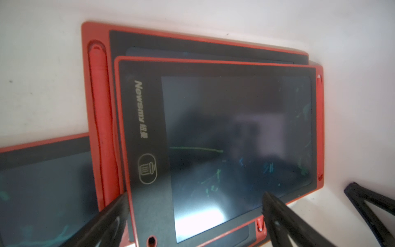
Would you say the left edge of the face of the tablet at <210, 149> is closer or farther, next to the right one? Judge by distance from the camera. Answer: closer
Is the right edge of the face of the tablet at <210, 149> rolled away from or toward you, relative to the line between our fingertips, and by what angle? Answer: 22 degrees away from me
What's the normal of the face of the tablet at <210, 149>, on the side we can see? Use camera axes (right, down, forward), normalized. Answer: [0.38, 0.07, -0.92]
